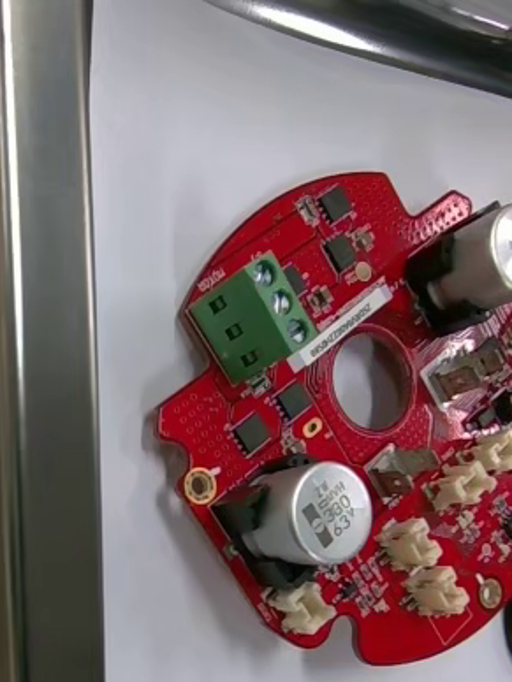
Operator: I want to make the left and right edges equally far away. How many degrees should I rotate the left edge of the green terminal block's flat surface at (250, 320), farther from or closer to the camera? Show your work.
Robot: Normal (right, down, forward): x=-0.13, y=0.16, z=-0.98
Result: Turn it closer to the camera by 8 degrees
